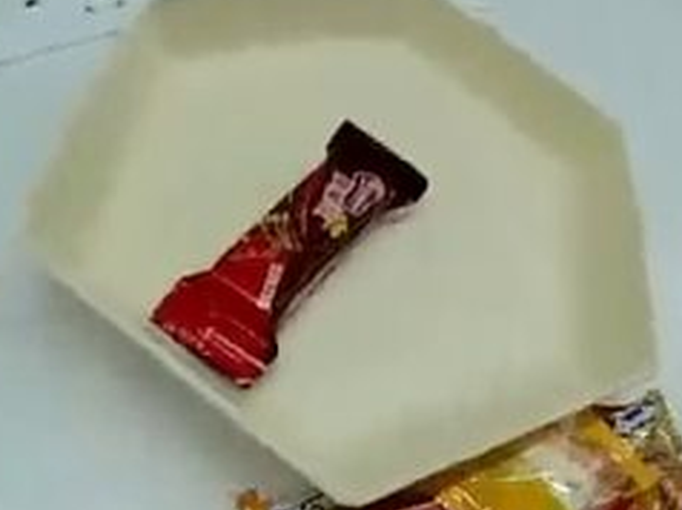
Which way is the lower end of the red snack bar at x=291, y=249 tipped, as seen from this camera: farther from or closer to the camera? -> Closer to the camera.
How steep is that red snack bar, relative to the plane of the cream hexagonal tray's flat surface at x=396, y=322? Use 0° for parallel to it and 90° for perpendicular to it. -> 2 degrees.
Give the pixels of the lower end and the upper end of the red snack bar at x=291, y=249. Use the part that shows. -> x=194, y=359 and x=394, y=147
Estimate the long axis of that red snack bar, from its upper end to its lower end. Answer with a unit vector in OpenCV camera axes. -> x=-0.57, y=0.64, z=-0.52
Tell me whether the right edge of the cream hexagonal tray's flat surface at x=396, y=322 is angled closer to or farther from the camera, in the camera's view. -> Farther from the camera.
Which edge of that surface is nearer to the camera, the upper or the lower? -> The lower edge.
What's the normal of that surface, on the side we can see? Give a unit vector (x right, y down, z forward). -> x=0.23, y=-0.52, z=-0.82
